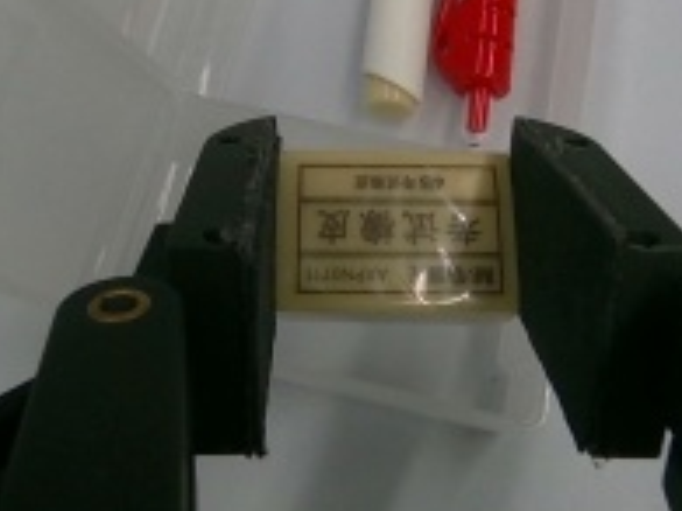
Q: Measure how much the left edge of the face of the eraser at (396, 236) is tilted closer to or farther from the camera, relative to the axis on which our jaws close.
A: 3° closer.
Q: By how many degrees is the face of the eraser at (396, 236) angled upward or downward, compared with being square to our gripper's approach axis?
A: 37° up.
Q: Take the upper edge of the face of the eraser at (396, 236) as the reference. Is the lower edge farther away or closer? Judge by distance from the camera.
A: Closer.
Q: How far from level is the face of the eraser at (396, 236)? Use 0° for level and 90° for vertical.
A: 5°.
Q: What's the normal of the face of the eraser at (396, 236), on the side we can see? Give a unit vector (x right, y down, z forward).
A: x=0.06, y=-0.17, z=-0.98
